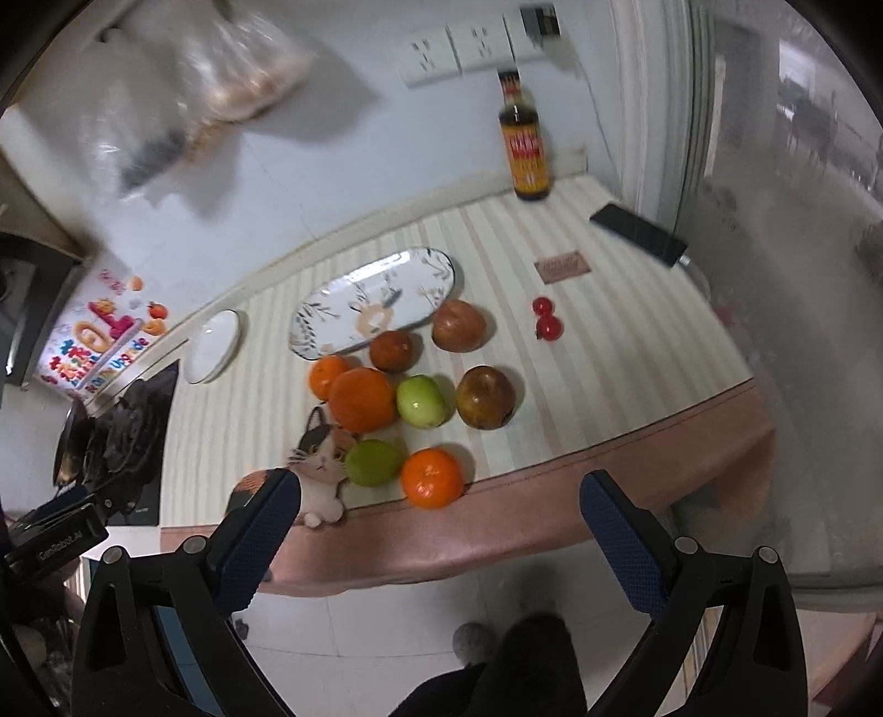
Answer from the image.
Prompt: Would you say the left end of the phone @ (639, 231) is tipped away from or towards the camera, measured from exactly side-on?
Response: away

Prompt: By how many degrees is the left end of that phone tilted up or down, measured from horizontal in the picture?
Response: up by 30°

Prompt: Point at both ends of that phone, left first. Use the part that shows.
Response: (594, 207) and (681, 258)

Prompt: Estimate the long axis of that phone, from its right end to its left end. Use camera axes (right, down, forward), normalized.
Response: x=-0.58, y=-0.60, z=0.55

